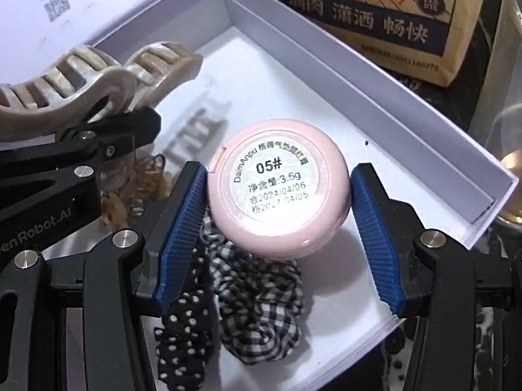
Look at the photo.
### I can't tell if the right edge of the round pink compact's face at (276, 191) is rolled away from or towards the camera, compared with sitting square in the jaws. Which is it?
Towards the camera.

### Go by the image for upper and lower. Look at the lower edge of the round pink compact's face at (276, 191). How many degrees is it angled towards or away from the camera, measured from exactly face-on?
15 degrees towards the camera.

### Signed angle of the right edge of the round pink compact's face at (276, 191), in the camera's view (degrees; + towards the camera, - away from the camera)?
11

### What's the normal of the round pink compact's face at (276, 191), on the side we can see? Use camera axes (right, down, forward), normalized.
[-0.23, -0.24, -0.94]

